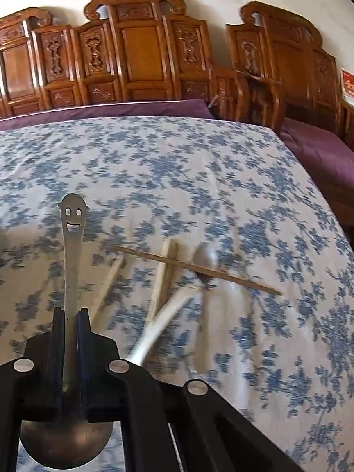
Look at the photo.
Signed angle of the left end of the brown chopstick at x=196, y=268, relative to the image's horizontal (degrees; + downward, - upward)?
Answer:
-16
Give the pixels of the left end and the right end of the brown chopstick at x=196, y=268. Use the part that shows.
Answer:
x=108, y=245 and x=281, y=293
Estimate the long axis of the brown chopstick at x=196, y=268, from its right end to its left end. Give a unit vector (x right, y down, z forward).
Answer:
[-0.97, -0.23, 0.08]
